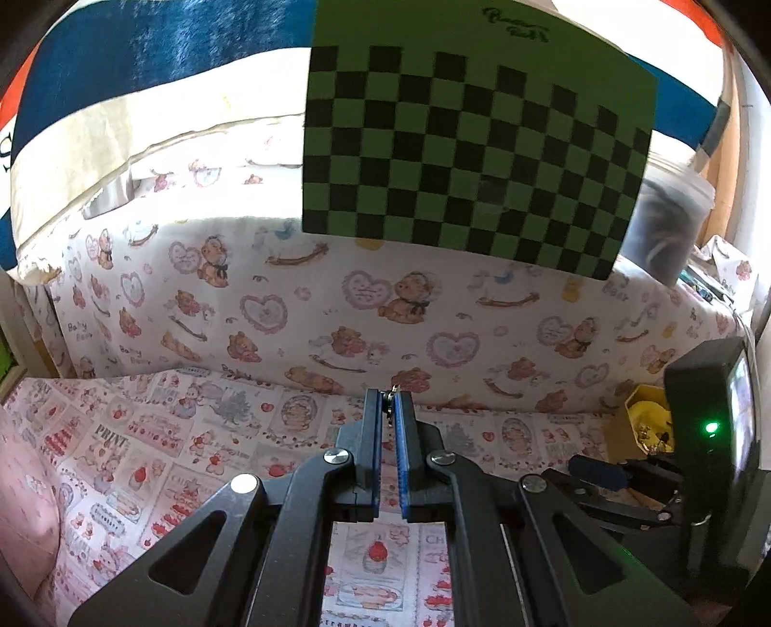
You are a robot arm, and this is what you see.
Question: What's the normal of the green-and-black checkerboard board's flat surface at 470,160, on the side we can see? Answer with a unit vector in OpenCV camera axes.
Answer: (-0.06, 0.59, -0.81)

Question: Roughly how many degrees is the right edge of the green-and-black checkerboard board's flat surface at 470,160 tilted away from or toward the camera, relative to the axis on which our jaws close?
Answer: toward by 4°

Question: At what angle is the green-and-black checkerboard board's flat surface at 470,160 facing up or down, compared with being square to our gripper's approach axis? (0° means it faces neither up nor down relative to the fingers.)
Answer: down by 23°

